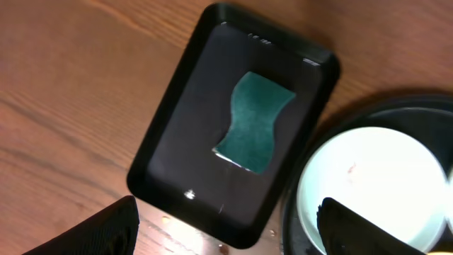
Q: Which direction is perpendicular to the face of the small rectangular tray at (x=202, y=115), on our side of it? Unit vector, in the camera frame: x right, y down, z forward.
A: x=-0.07, y=0.02, z=-1.00
